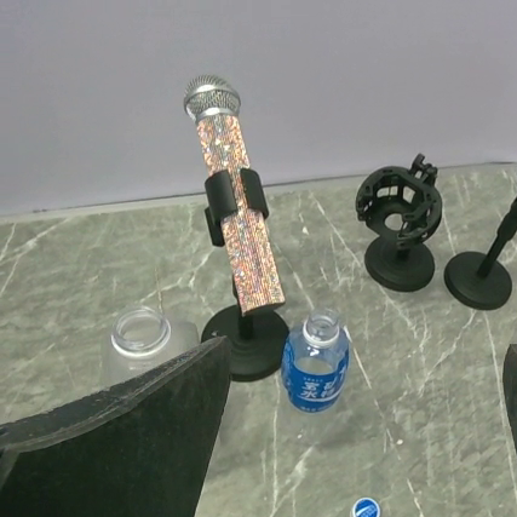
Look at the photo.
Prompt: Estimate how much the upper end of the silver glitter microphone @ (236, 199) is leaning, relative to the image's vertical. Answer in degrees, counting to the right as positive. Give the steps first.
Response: Ends: upper (205, 75); lower (265, 309)
Result: -14

